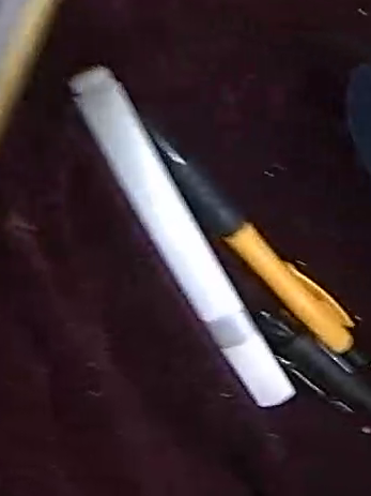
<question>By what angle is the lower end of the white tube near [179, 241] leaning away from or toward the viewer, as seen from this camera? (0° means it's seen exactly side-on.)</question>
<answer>away by 23 degrees</answer>
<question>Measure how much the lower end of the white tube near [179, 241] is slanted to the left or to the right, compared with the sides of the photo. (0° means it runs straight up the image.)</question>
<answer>right by 30 degrees</answer>
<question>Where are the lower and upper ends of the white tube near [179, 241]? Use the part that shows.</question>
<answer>[279, 404] and [85, 70]</answer>
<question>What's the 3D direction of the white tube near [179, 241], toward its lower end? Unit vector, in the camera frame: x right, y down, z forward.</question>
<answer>x=0.45, y=0.81, z=0.37</answer>
